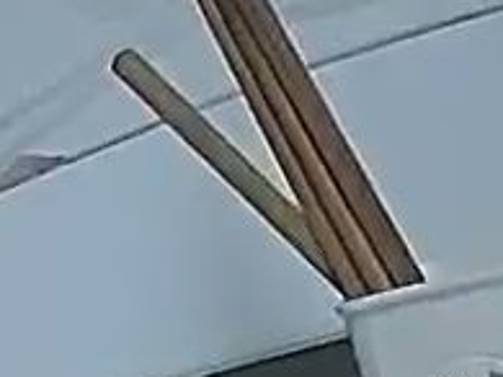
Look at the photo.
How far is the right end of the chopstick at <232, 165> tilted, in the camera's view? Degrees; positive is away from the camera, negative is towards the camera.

1

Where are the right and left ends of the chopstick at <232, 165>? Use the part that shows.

<349, 280> and <117, 53>

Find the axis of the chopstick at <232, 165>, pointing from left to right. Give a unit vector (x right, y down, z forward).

(0.71, 0.70, 0.04)

